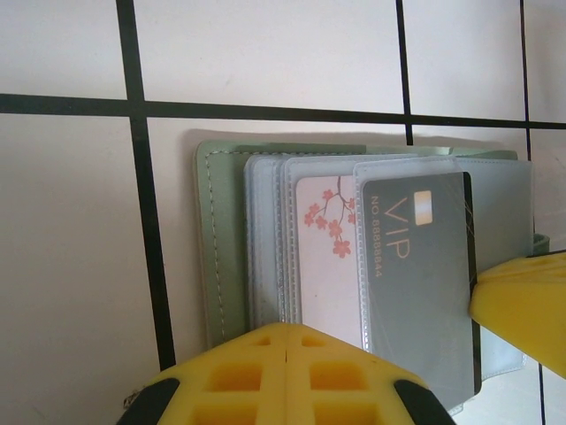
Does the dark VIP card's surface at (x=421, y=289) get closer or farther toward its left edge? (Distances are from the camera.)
closer
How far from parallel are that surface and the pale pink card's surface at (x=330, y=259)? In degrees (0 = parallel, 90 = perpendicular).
3°
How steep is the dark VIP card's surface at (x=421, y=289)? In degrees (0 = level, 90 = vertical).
2°
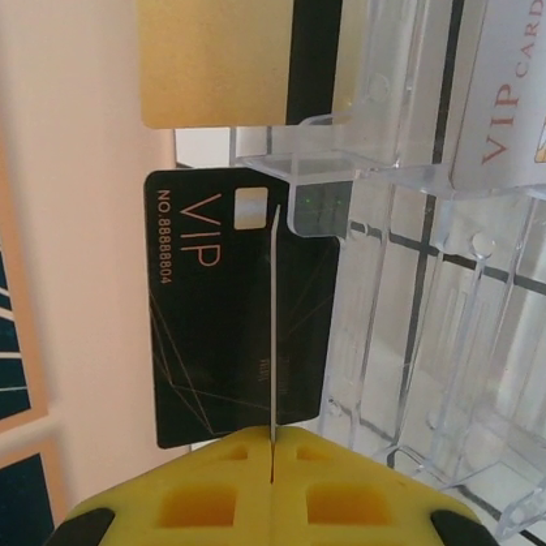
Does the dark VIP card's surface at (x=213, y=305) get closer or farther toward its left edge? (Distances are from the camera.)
closer
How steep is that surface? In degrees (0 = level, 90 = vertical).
67°
